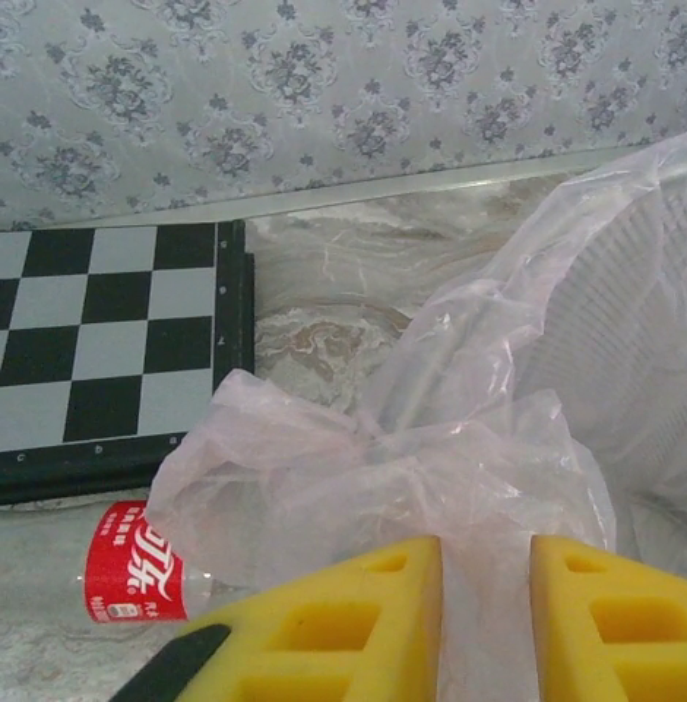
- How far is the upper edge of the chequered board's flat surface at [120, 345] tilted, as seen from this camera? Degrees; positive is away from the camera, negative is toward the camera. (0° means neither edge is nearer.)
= 31
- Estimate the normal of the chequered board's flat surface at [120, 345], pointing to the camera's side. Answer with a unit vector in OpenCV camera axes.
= [-0.05, -0.48, -0.87]
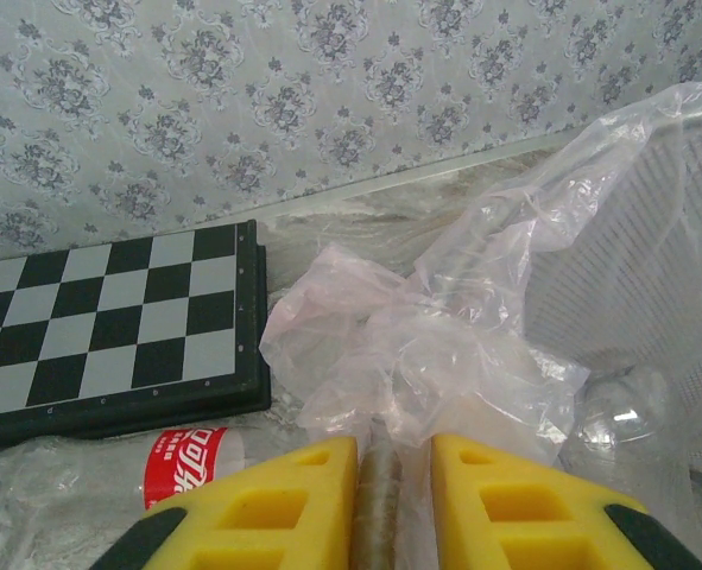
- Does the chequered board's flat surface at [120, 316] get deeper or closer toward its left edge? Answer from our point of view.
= deeper
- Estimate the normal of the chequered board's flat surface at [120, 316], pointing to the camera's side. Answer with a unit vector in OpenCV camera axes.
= [-0.10, -0.58, -0.81]
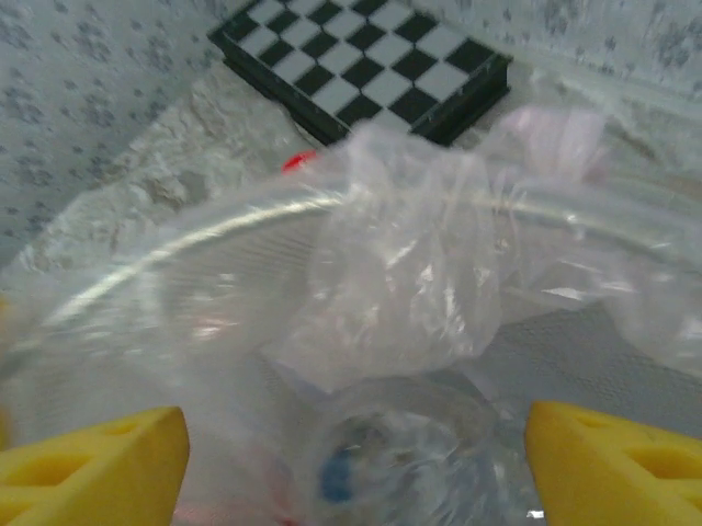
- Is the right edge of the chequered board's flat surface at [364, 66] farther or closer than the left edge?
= closer
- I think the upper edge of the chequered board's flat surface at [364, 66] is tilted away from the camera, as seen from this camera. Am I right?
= yep
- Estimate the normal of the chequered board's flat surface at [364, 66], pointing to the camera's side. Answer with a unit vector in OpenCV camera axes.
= [-0.26, -0.41, -0.88]
